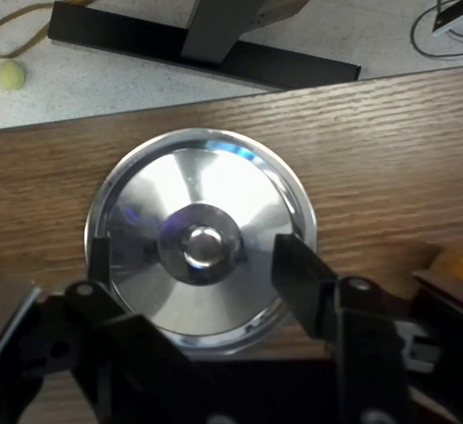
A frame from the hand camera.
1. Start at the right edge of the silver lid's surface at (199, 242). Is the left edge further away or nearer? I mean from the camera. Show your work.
Normal (right, down, forward): [0.21, 0.02, -0.98]
Result: Nearer
